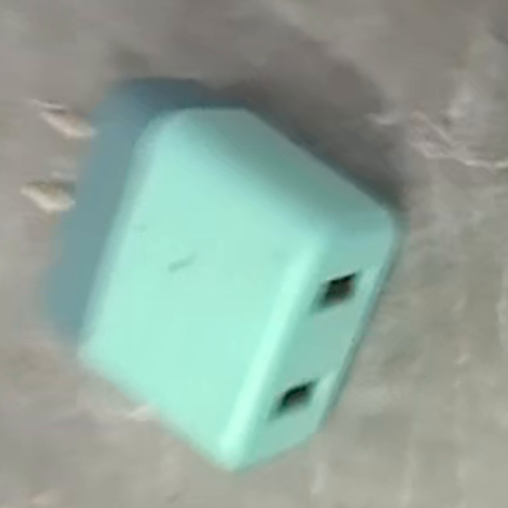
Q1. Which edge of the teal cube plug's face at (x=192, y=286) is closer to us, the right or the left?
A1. the right edge

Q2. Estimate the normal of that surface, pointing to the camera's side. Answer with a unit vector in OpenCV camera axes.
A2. [-0.54, 0.05, -0.84]

